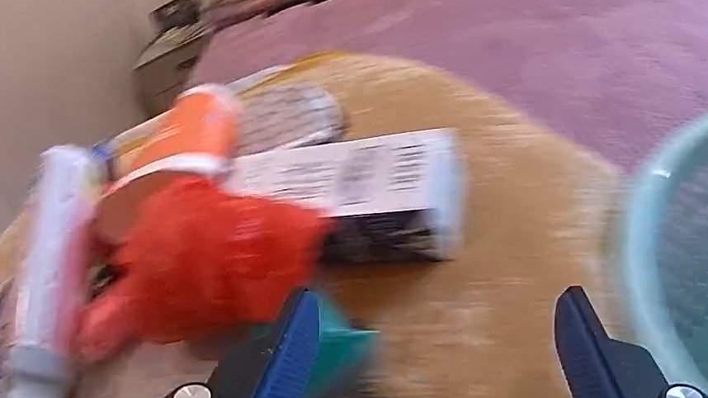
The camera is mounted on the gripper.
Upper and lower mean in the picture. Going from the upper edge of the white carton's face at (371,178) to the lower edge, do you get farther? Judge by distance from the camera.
no
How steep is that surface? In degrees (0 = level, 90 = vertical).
5 degrees
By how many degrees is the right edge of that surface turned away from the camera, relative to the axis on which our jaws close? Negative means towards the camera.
-16
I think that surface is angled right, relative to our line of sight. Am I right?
no
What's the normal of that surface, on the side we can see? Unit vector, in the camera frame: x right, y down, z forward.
[-0.39, -0.64, -0.66]
